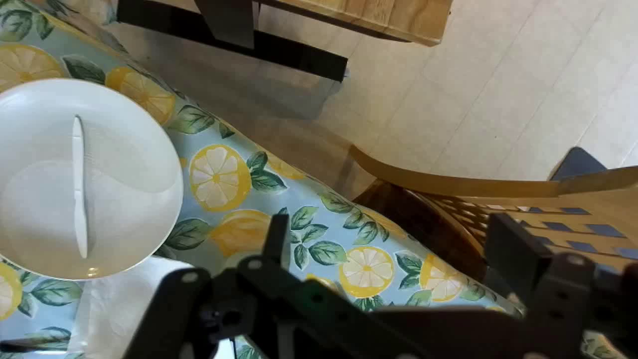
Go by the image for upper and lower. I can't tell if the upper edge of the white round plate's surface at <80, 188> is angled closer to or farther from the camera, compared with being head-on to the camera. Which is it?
closer to the camera
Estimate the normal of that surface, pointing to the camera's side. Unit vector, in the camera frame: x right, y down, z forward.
(0.13, 0.11, -0.98)
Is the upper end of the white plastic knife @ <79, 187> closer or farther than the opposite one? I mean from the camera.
closer
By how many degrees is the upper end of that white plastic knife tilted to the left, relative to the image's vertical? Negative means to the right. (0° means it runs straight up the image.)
2
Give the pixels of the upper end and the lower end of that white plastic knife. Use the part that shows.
<76, 115> and <81, 258>
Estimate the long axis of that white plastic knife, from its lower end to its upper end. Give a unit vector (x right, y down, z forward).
(0.07, -0.99, -0.14)
